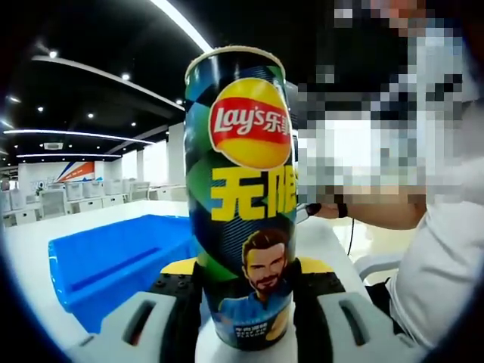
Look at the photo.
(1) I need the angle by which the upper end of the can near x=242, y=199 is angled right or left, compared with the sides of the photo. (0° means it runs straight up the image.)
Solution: 4 degrees left
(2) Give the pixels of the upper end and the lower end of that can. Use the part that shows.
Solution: x=233, y=46 and x=255, y=349
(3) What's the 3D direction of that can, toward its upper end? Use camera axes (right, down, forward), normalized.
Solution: x=-0.07, y=-1.00, z=-0.01
